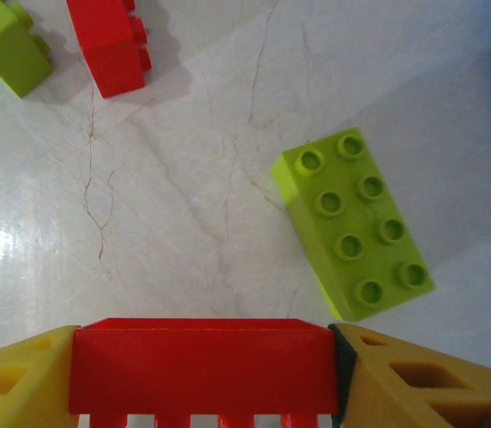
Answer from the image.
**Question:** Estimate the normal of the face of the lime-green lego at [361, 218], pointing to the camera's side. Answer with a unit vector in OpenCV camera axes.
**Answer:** (0.15, -0.22, -0.97)

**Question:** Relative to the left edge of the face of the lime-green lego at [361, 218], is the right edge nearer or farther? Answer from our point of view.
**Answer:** farther

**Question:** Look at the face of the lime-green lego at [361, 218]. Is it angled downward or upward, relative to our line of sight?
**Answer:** upward

